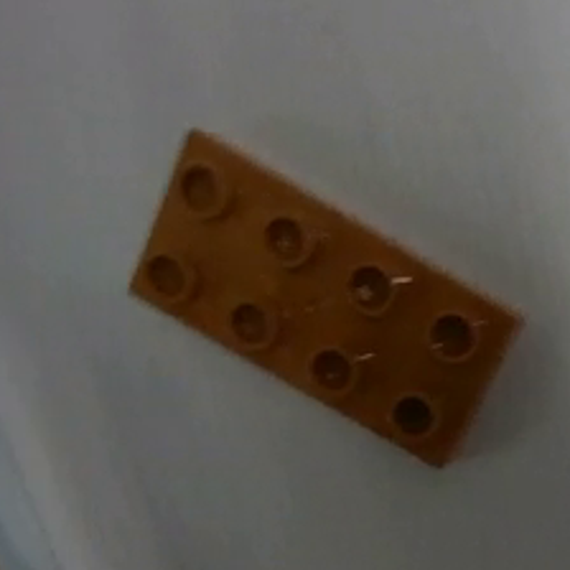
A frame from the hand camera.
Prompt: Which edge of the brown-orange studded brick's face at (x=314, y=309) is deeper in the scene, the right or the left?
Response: left

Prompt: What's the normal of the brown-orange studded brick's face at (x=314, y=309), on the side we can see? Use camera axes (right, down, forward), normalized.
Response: x=-0.35, y=0.05, z=-0.93

